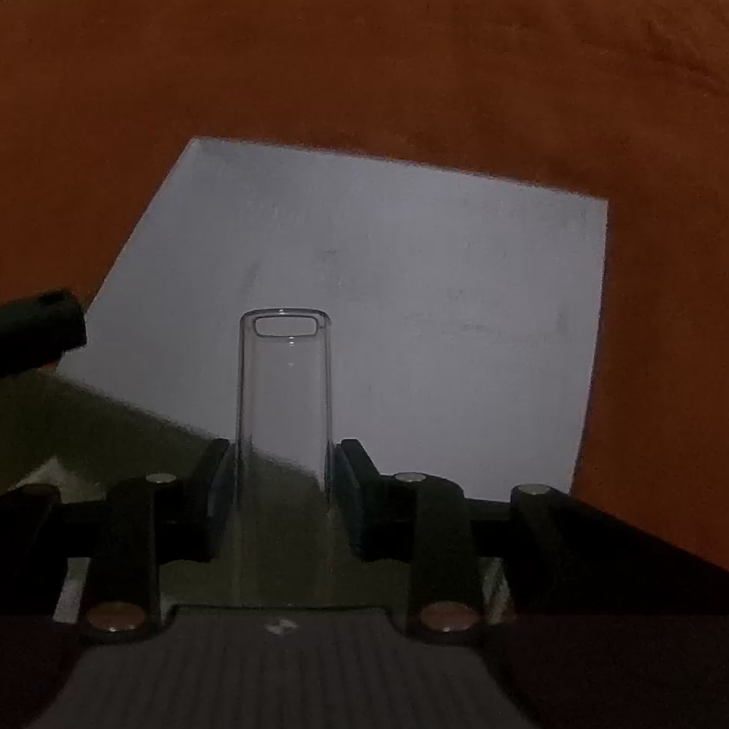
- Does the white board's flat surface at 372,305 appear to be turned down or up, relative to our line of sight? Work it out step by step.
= Normal (right, down, forward): [-0.13, -0.41, -0.90]
Result: Up.
